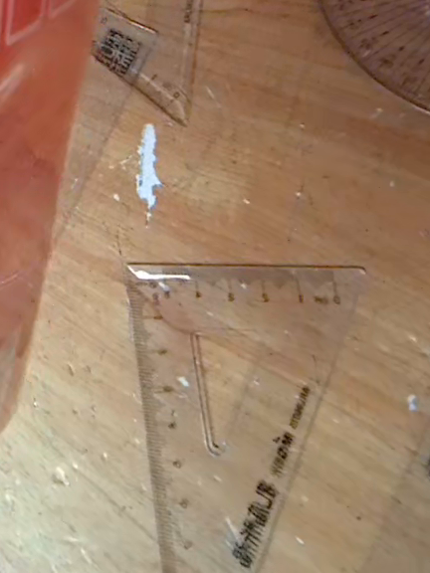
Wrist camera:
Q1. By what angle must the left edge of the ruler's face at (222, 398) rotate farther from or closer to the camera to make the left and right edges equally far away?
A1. Turn it 3° closer to the camera.

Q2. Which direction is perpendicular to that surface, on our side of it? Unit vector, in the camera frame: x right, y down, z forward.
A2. [-0.05, -0.01, -1.00]

